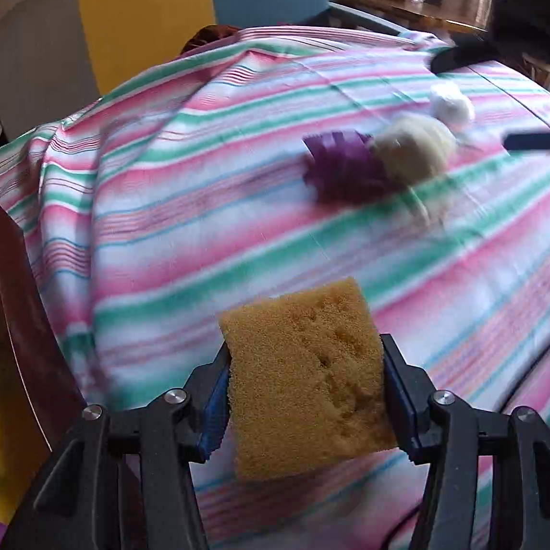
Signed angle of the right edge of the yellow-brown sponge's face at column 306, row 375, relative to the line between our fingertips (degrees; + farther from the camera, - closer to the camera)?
5

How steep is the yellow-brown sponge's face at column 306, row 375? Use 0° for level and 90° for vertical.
10°

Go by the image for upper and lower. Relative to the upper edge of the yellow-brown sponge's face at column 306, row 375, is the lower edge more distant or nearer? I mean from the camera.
nearer

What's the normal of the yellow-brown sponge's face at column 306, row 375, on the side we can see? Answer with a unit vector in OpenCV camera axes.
(0.01, -0.63, -0.78)

